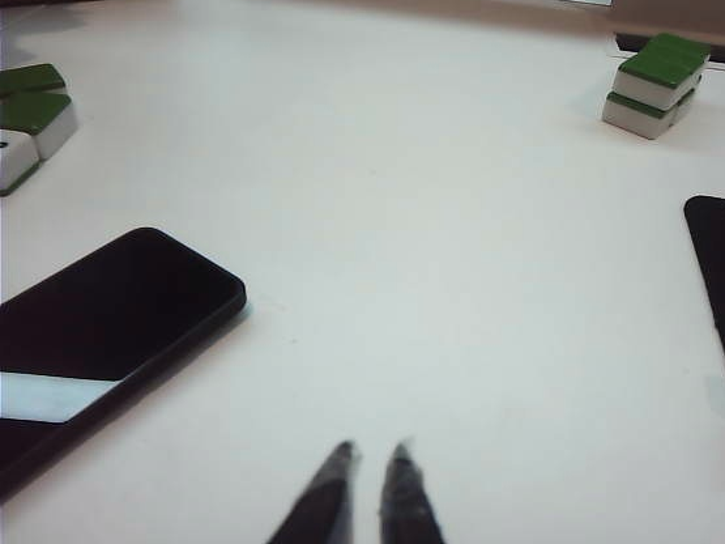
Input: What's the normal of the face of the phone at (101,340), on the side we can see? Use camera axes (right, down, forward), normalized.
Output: [0.03, -0.72, -0.69]
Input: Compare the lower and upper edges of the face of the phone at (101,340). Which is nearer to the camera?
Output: the lower edge
